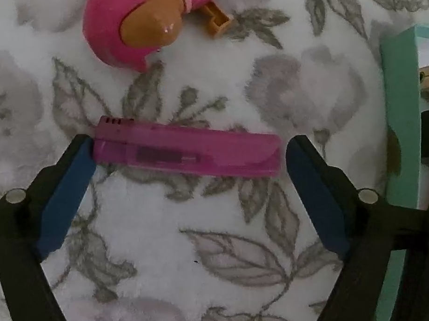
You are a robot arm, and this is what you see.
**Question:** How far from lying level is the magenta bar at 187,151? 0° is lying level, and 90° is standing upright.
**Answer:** 1 deg

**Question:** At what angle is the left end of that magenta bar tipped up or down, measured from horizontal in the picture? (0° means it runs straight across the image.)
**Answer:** 7 deg up

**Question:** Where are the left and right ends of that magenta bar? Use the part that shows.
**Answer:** 94,137 and 281,159

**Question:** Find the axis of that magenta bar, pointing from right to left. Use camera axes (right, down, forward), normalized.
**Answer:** [-0.98, -0.10, -0.17]

